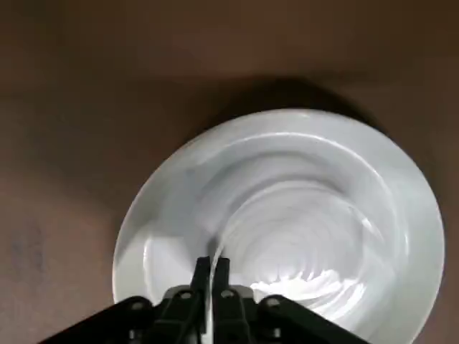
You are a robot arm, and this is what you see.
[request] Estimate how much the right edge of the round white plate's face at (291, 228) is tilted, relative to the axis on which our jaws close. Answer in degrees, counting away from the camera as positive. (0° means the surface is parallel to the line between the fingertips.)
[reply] 5
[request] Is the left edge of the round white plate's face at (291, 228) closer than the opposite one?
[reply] yes
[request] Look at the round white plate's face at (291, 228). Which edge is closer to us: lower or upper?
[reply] the upper edge
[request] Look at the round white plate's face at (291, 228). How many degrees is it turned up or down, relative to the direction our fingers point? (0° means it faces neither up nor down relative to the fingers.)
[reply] 5° down
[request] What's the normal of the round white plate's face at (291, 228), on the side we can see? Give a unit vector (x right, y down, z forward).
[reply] [0.09, 0.20, -0.98]
